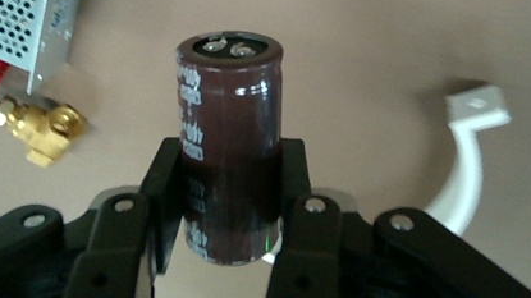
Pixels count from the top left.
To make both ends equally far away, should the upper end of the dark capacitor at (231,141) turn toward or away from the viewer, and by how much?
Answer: turn it away from the viewer by 31 degrees
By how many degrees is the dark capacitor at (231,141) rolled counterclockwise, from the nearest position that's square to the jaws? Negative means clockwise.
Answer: -2
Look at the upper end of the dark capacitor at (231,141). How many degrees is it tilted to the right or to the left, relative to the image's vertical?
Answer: 0 degrees
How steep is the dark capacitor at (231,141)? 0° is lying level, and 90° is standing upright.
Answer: 8 degrees
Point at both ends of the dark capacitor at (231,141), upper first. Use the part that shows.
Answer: (230,31) and (231,265)
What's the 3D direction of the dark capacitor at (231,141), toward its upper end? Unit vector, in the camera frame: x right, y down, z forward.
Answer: (0.01, -0.87, -0.50)
